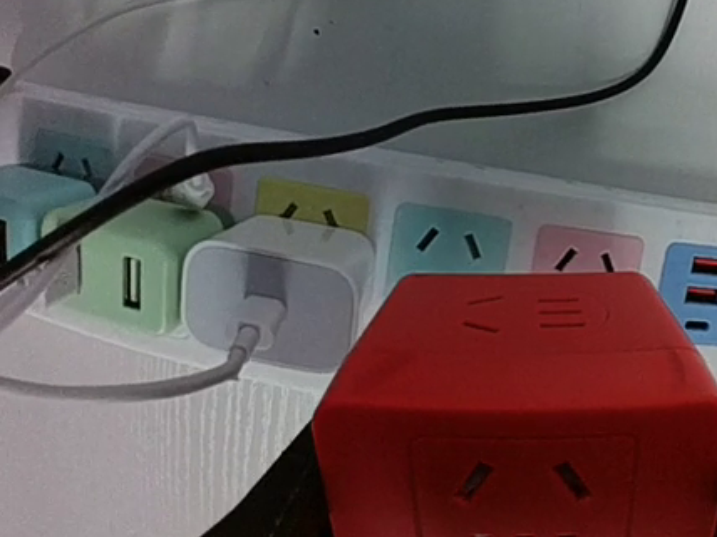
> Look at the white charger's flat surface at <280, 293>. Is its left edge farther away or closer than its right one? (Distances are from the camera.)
Farther away.
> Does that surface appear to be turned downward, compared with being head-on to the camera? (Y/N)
Y
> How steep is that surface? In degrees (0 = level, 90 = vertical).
5°.
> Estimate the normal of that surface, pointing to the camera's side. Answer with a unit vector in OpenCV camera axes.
(-0.18, 0.25, -0.95)
